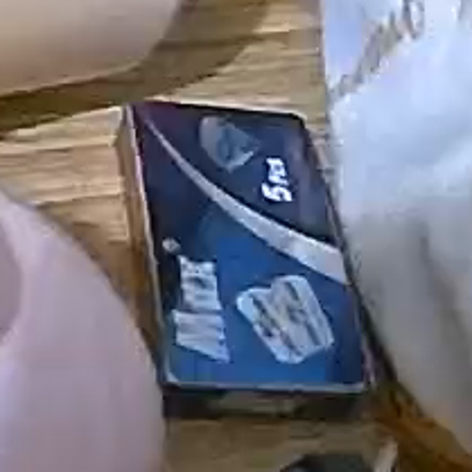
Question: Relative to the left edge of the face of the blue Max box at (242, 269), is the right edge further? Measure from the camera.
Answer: Yes

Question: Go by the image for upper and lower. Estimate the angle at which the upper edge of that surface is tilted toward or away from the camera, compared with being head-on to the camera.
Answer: 40 degrees away from the camera

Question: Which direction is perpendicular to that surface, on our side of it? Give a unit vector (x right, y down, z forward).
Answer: (0.30, -0.63, -0.71)

